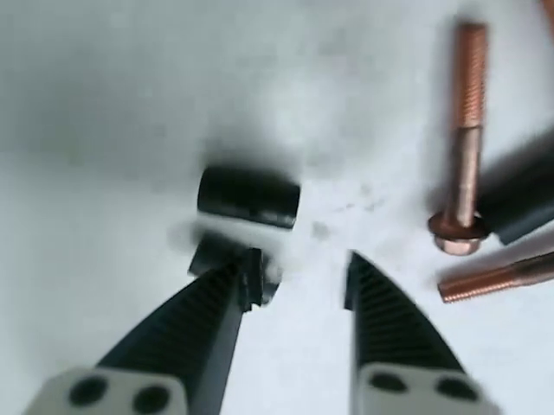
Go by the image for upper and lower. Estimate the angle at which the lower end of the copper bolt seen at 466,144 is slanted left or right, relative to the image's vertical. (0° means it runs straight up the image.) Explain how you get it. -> Ends: lower 457,255; upper 475,22
Result: Left by 4 degrees.
